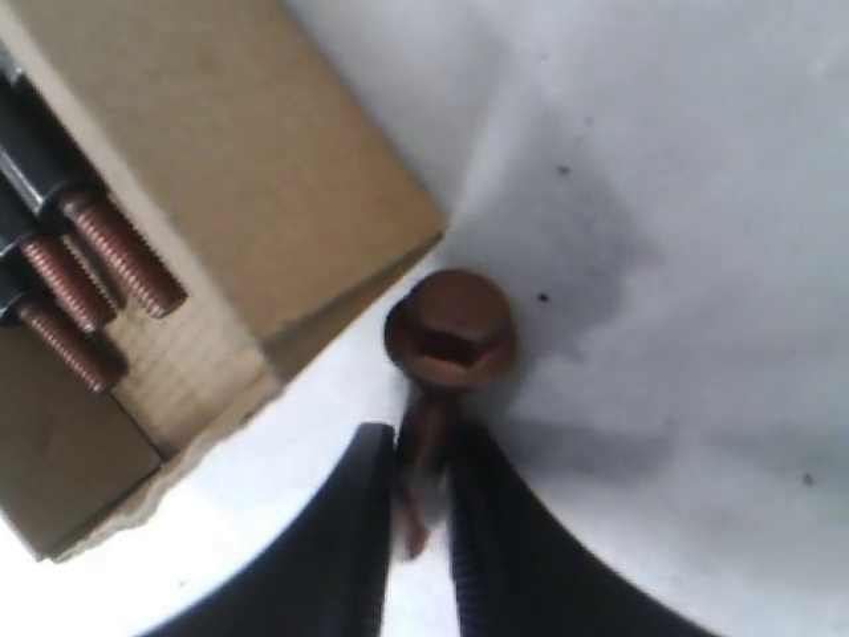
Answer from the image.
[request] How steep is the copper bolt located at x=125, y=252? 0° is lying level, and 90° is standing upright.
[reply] 1°
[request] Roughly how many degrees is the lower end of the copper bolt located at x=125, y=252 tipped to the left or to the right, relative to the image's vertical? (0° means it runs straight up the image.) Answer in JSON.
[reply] {"direction": "right", "degrees": 38}
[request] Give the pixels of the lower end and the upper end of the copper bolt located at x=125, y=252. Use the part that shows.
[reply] x=172, y=312 and x=75, y=188
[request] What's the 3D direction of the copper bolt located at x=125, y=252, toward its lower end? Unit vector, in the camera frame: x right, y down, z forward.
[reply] [0.61, 0.79, 0.06]
